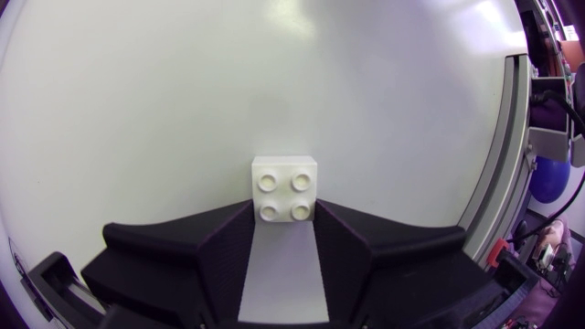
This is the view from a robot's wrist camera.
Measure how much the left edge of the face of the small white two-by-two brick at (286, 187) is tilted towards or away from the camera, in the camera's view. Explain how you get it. Normal (right, down, forward): (0.06, 0.17, -0.98)
Result: 2 degrees towards the camera.
